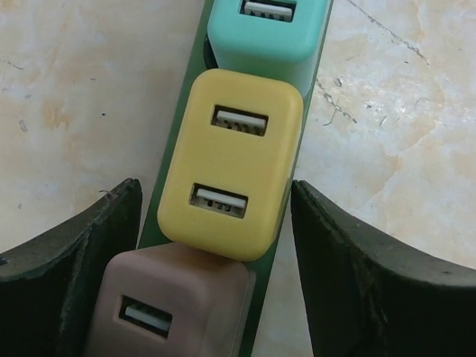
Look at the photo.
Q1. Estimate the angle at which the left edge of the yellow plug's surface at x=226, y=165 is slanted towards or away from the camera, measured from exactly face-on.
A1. Away by 5 degrees

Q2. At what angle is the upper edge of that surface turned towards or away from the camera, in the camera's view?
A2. Away by 6 degrees

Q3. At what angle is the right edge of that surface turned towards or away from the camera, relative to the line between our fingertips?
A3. Towards by 6 degrees

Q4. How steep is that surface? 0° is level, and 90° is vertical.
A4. 3 degrees

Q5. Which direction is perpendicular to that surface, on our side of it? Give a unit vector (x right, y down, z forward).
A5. (-0.06, -0.07, -1.00)

